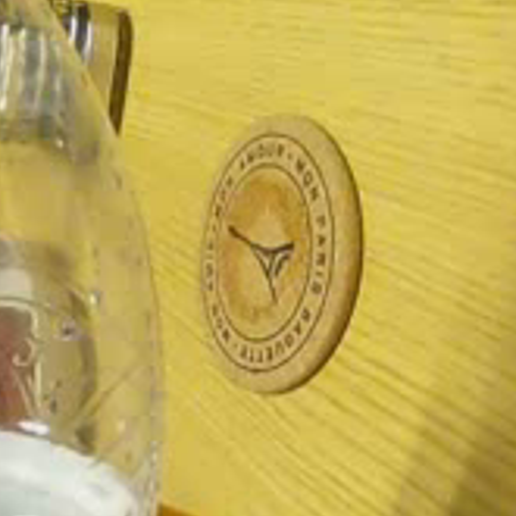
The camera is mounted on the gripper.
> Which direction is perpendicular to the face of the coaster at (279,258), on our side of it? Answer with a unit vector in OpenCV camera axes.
(-0.88, -0.11, -0.47)
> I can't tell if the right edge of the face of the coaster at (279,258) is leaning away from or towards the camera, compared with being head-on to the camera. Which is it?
Towards.
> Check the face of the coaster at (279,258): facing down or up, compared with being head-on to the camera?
Up.
